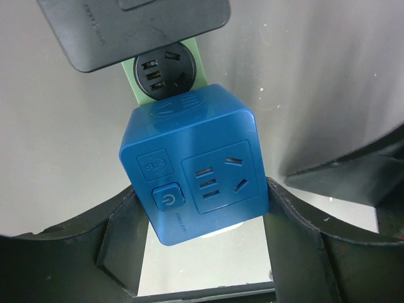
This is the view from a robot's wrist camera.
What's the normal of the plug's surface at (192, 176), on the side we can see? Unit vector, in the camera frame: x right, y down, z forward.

(0.13, 0.37, -0.92)

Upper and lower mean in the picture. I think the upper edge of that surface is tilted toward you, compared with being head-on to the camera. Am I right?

Yes

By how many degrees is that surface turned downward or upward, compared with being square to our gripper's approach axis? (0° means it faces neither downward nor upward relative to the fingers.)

27° up

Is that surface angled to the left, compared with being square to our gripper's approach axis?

No

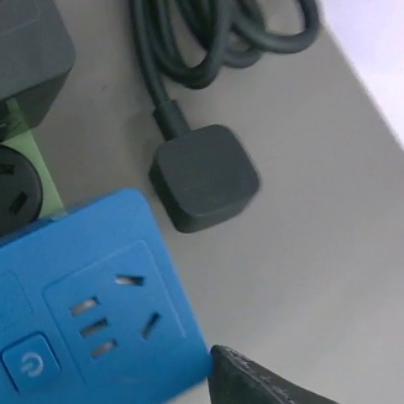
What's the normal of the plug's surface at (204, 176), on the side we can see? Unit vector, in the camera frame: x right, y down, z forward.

(0.27, -0.31, -0.91)

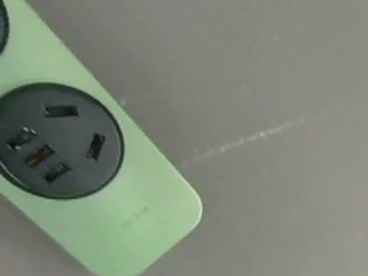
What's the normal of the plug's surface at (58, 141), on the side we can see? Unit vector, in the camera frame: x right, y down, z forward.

(0.28, -0.08, -0.96)

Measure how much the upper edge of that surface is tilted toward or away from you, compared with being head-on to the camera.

4° away

